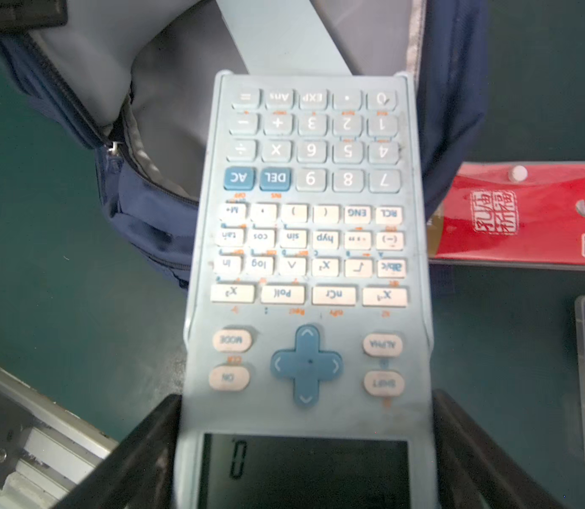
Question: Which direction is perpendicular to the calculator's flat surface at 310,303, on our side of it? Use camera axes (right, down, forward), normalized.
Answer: (0.01, -0.23, -0.97)

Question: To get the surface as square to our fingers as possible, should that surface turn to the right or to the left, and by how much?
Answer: Turn it to the left by 1°

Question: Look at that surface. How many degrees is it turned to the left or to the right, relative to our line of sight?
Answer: To the right by 4°

